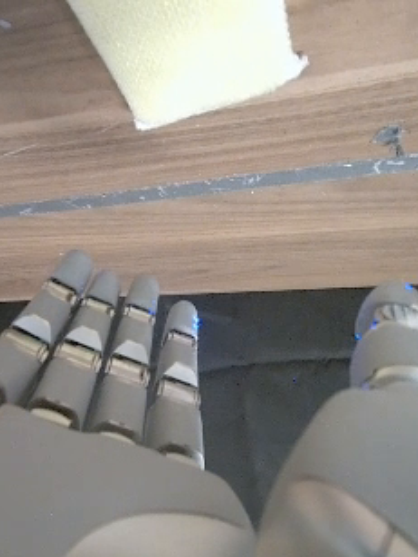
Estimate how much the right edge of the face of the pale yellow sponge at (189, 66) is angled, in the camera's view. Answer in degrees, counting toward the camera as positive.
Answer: -3
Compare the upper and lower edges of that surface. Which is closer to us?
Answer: upper
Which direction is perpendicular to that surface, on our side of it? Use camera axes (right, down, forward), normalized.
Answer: x=0.03, y=0.95, z=-0.32
